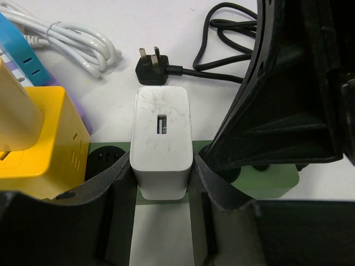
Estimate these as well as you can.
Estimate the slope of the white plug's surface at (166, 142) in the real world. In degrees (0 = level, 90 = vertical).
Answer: 1°.
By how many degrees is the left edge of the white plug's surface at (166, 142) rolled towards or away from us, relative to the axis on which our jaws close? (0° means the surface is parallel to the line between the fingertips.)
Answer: 2° towards.
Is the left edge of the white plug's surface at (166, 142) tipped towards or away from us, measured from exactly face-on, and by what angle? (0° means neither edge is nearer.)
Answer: 1° towards.
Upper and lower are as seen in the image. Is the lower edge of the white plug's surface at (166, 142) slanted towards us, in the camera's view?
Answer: Yes.
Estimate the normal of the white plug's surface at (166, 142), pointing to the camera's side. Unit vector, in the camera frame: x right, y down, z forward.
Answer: (0.06, -0.53, -0.85)
